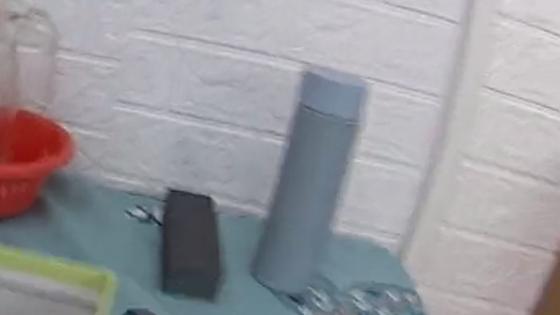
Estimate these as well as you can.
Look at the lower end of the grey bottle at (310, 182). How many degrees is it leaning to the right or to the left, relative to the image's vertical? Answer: left by 16°
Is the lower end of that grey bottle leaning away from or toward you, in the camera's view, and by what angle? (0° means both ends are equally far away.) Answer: away by 18°
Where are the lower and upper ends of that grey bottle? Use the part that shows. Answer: (276, 291) and (338, 71)
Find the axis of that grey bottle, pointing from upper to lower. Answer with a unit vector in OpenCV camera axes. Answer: [-0.25, 0.93, 0.28]
